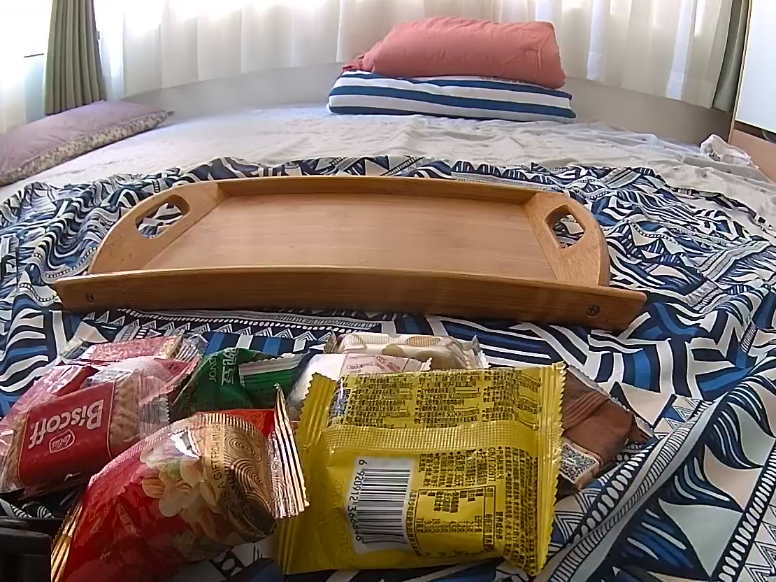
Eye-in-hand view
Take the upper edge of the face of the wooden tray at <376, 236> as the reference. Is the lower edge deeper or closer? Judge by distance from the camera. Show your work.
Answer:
Normal (right, down, forward): [0.02, -0.91, -0.41]
Result: closer
